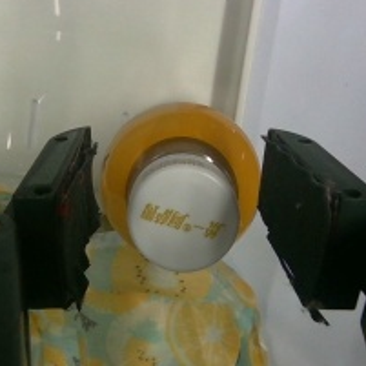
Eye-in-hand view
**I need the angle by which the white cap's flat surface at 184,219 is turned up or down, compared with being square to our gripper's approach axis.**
up by 8°

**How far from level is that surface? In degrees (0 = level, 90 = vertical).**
2°

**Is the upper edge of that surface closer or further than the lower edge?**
closer

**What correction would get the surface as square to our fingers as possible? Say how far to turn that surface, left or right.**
turn it right by 6°

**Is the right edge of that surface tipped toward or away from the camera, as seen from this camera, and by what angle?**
0°

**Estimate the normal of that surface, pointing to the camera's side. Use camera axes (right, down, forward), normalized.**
x=0.00, y=0.25, z=-0.97

